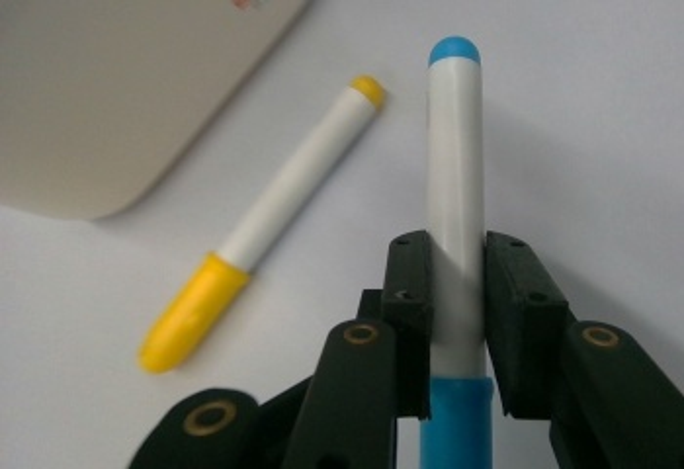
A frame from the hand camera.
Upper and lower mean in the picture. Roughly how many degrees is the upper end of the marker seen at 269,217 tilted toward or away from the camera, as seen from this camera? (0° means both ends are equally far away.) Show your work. Ends: upper 375,81; lower 149,371
Axis, lower to upper (right, down, forward): [0.59, -0.81, 0.06]
Result: 0 degrees
